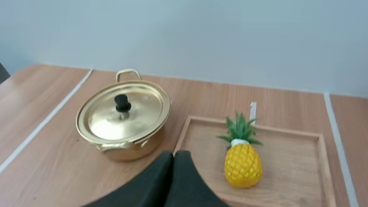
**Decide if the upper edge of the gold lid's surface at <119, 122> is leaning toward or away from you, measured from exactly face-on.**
Away

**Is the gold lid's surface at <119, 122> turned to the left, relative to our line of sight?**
Yes

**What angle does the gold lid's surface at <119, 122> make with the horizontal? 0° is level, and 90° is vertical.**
2°

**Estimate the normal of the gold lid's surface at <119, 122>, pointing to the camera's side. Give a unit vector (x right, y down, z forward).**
x=-0.11, y=-0.69, z=-0.72

